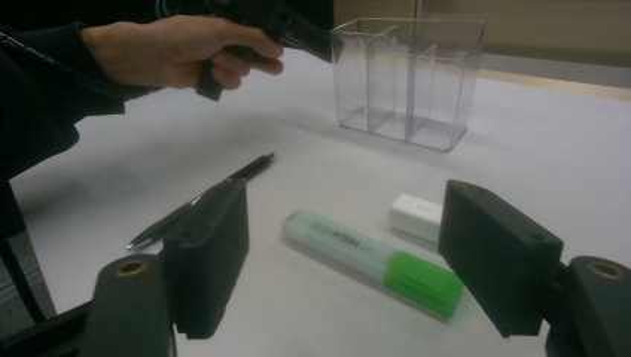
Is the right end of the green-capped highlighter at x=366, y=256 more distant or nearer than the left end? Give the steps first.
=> Ends: right x=458, y=301; left x=285, y=217
Axis, left to right (right, down, forward): [0.79, 0.29, -0.54]
Result: nearer
